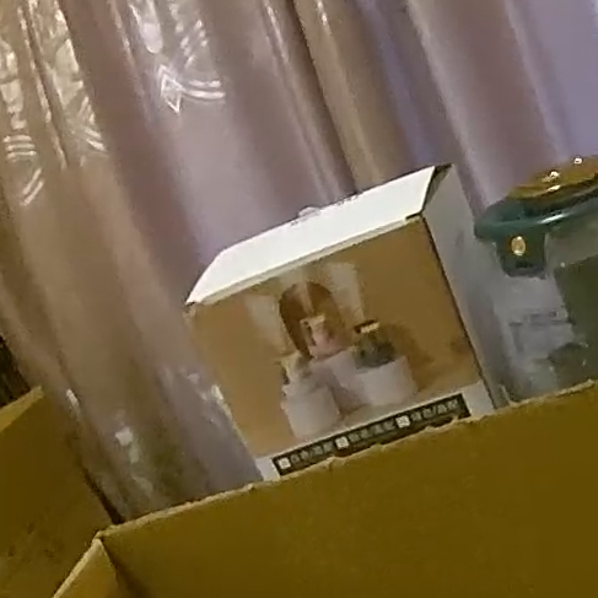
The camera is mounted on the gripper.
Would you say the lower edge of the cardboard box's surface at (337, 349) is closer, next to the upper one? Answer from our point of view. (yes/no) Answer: no
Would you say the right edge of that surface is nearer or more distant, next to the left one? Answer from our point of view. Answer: nearer
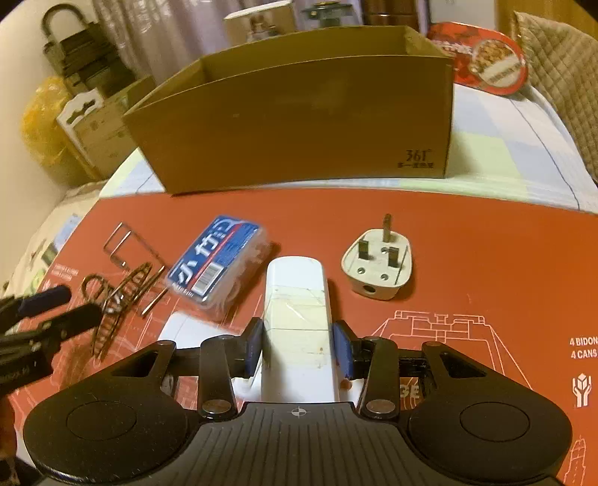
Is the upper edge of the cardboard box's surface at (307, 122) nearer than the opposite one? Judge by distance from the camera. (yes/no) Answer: yes
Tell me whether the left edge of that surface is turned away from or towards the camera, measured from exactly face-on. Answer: away
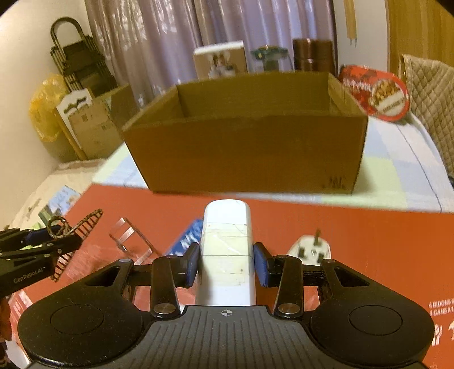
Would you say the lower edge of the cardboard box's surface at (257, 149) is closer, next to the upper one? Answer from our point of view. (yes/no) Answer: no
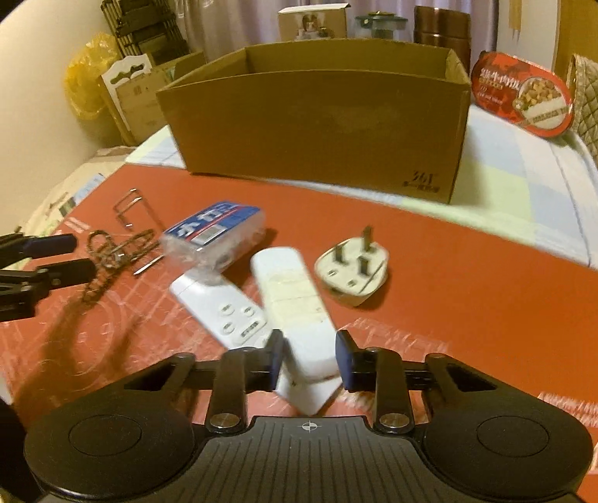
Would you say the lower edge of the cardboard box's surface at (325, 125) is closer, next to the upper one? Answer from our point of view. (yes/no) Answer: no
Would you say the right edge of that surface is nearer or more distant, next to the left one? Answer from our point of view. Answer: nearer
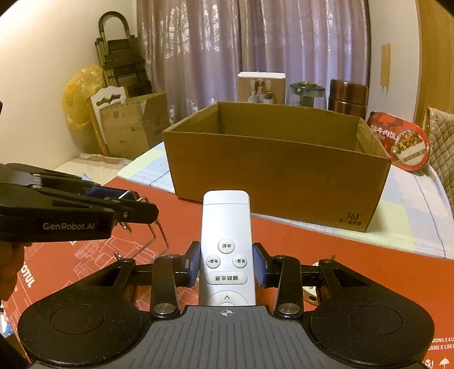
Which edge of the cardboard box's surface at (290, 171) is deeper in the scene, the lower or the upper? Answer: lower
